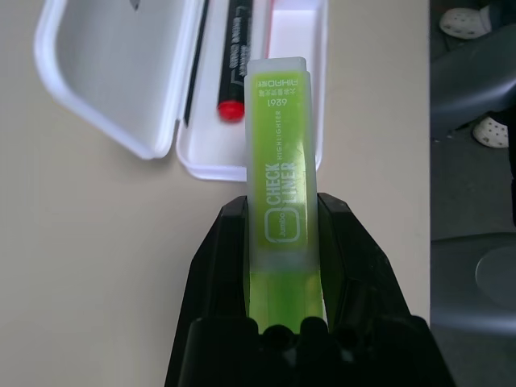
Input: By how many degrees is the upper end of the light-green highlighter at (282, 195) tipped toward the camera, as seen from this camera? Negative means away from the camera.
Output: -9
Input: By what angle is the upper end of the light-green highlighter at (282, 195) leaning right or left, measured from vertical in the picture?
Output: 1 degree left
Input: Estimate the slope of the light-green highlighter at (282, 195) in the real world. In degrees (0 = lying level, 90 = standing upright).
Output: 10 degrees
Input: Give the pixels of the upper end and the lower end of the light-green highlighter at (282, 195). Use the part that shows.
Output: (279, 58) and (284, 332)
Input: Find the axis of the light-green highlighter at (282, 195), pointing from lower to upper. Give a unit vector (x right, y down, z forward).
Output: (-0.01, -0.99, 0.14)
